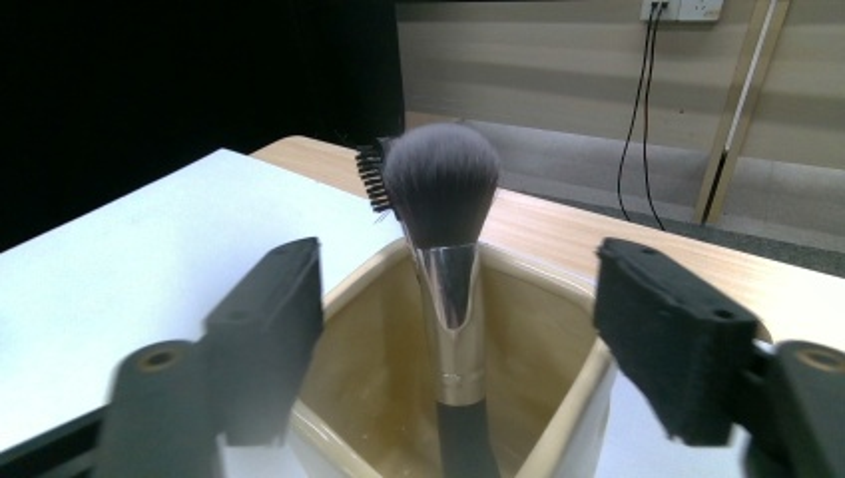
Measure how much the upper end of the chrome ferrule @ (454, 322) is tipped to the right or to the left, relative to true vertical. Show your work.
Ends: upper (445, 246); lower (464, 404)
Axis, lower to upper (right, down, forward): [-0.12, -0.99, -0.04]
Up: [-0.13, -0.79, -0.60]
Result: 0°
